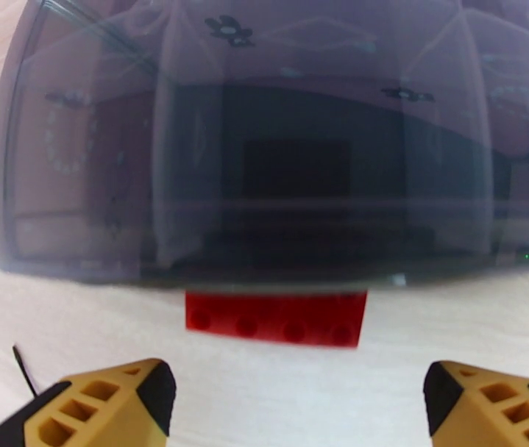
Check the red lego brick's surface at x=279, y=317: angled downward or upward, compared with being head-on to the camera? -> downward
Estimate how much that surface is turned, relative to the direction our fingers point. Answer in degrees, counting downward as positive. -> -21
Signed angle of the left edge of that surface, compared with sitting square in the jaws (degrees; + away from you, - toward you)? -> 0
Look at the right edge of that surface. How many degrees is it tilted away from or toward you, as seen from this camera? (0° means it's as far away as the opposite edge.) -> 3 degrees toward me
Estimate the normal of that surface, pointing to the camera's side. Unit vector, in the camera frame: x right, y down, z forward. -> [-0.10, 0.09, -0.99]
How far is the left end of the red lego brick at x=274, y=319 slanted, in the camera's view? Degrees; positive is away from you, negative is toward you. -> 2
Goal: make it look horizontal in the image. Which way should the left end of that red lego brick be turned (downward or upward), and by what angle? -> turn it 5 degrees downward
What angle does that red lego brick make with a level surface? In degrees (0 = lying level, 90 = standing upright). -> 0 degrees
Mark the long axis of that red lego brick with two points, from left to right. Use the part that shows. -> x=184, y=309 and x=365, y=323
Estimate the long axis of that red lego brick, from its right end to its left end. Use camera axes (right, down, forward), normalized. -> [-0.99, -0.07, 0.09]
